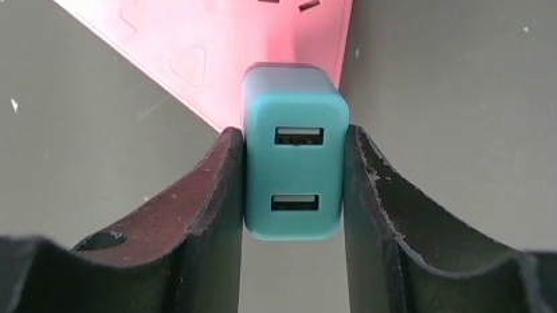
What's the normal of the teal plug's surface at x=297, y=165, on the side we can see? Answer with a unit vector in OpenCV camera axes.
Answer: x=0.01, y=0.37, z=-0.93
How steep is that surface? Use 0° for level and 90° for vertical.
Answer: 14°.
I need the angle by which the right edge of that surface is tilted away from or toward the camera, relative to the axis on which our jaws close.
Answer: Away from the camera by 3°.
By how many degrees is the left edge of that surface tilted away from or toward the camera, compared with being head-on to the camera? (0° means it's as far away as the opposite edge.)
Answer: Toward the camera by 3°.
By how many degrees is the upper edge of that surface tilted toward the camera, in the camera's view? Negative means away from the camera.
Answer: 22
